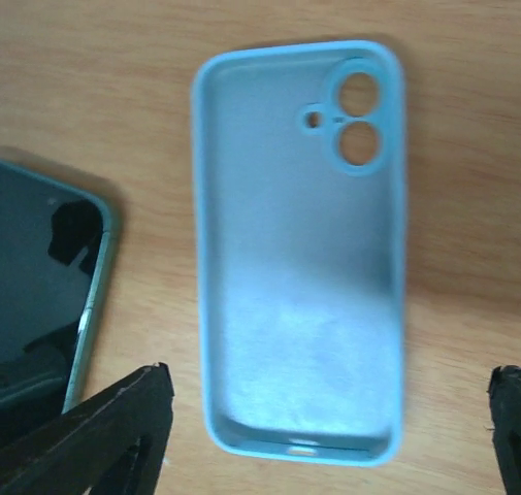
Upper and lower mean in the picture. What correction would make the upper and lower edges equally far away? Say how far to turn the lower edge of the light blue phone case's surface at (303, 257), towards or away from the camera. Turn it towards the camera by 7°.
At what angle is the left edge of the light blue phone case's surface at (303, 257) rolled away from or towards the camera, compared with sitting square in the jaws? Away from the camera by 7°.
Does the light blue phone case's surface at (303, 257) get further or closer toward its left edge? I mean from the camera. Further.
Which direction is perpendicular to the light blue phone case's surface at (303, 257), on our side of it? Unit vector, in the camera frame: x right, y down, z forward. (-0.29, 0.10, -0.95)
